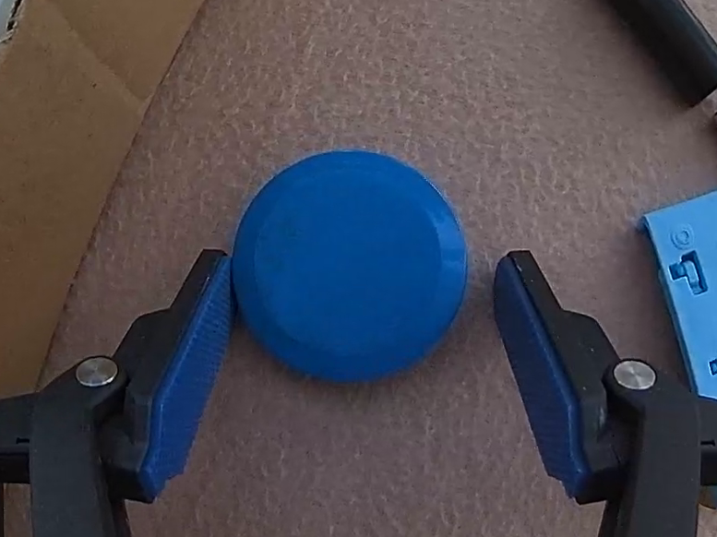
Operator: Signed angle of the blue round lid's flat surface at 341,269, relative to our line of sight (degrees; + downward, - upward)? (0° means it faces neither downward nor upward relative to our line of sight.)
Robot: -3
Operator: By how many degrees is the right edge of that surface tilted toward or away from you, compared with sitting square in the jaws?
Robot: 3° toward
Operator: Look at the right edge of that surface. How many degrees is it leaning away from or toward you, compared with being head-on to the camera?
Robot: 5° toward
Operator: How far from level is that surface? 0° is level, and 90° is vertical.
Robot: 3°
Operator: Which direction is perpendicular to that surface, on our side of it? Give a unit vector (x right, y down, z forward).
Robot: [-0.05, -0.05, -1.00]
